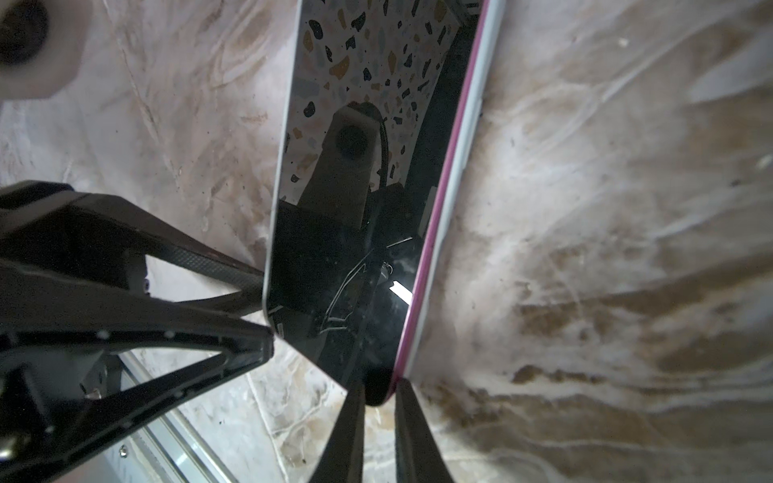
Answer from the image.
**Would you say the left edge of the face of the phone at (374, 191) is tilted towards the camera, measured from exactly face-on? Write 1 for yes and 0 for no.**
0

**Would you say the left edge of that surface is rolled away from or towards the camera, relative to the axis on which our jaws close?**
Away

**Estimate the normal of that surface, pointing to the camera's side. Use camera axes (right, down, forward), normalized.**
(-0.41, 0.11, -0.91)

